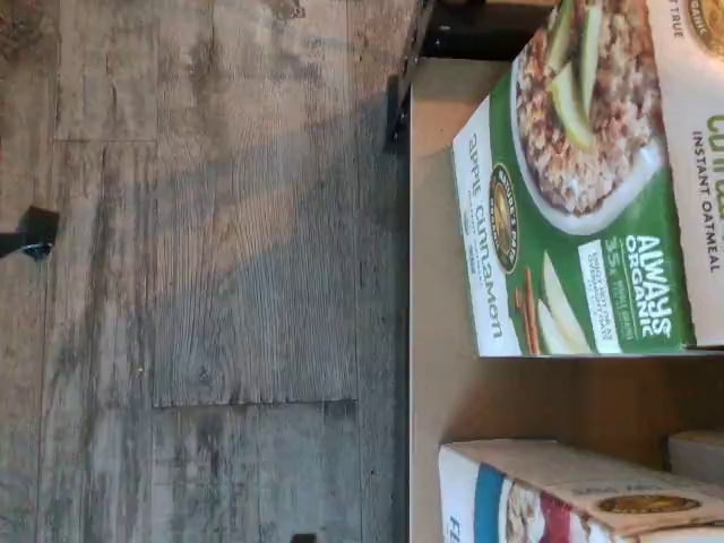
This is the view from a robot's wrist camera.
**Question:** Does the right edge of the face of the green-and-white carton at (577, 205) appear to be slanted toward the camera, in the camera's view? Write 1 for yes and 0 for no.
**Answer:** 1

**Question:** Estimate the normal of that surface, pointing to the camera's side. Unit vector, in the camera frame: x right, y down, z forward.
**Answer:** [-0.99, 0.09, -0.14]

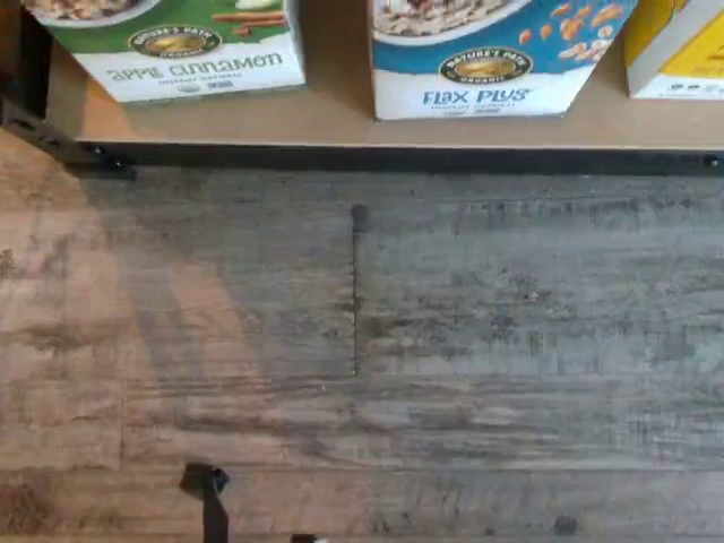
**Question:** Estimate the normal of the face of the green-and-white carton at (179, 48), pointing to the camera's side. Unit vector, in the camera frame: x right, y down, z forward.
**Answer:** [0.10, 0.99, -0.14]

